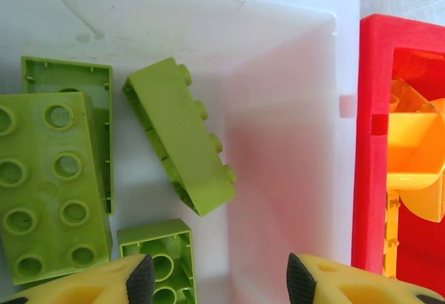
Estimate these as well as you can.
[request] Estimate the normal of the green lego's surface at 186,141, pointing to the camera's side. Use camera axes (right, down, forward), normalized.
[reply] x=0.39, y=0.05, z=-0.92
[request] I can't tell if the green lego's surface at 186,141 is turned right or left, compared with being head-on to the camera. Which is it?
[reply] right
